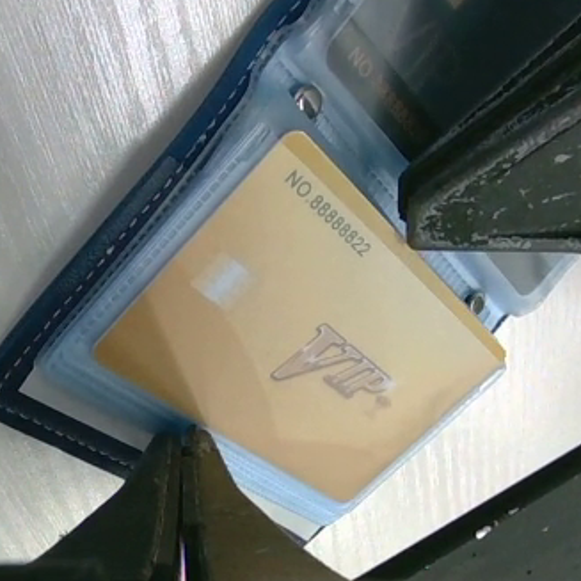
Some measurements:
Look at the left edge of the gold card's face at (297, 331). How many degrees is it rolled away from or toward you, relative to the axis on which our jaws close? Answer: 15 degrees toward
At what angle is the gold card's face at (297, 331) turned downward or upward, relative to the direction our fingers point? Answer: 17 degrees up
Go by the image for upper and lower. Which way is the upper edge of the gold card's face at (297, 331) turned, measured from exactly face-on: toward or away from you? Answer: toward
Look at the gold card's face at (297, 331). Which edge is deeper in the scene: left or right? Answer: right
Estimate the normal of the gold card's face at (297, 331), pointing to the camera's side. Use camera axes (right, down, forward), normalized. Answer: (0.38, 0.45, -0.81)
